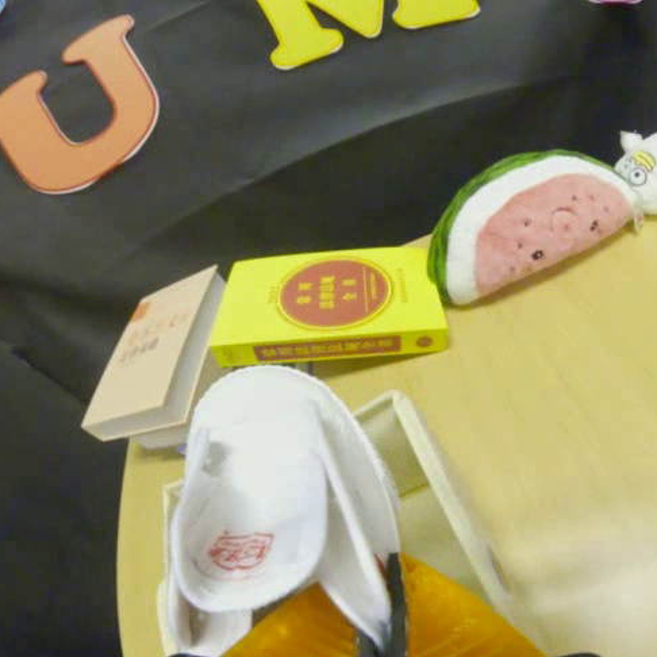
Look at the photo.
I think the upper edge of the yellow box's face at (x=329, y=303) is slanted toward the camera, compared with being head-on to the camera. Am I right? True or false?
false
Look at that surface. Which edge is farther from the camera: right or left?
left
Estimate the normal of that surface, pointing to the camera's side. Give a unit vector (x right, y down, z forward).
[-0.11, -0.67, -0.74]
